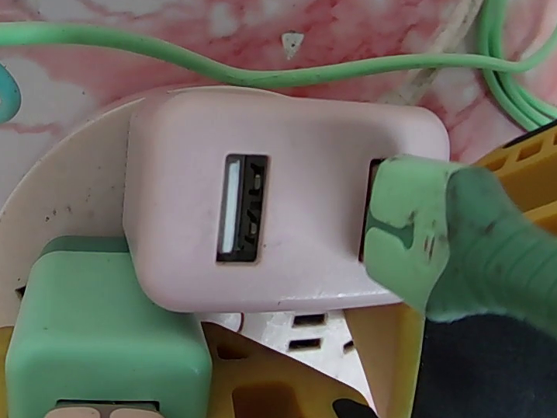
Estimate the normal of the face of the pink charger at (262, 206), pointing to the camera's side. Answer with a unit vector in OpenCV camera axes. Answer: (0.29, 0.13, -0.95)
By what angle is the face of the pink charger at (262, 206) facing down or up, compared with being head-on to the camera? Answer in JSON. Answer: {"direction": "down", "degrees": 8}
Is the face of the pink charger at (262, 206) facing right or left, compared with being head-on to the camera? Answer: right
